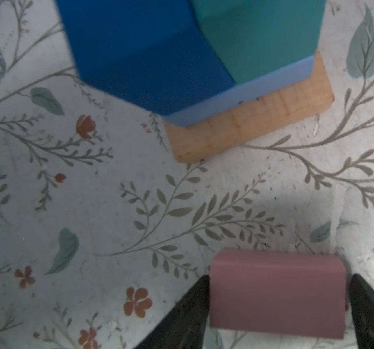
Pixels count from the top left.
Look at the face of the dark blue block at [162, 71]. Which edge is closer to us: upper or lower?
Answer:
upper
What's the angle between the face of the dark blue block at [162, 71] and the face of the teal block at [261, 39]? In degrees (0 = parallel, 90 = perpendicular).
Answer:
0 degrees
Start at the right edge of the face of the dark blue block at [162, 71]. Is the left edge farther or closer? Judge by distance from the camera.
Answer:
closer
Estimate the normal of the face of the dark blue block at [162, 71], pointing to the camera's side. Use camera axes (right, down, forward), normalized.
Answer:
x=0.28, y=0.95, z=-0.17
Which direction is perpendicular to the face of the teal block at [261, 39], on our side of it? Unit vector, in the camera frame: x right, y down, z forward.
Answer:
x=0.28, y=0.95, z=-0.16
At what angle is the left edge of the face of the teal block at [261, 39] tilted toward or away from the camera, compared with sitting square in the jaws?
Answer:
toward by 18 degrees
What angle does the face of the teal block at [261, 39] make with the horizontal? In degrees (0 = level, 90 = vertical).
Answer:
88 degrees
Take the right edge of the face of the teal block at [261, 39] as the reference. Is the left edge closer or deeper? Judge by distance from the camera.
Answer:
closer
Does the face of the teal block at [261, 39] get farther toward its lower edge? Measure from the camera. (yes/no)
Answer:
yes
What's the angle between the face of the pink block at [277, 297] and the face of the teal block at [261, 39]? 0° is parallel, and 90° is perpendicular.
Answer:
88 degrees
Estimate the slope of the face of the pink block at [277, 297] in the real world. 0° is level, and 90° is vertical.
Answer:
1 degree
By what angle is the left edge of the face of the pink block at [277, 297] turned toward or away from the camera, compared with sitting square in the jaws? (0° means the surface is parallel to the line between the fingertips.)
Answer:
away by 5 degrees
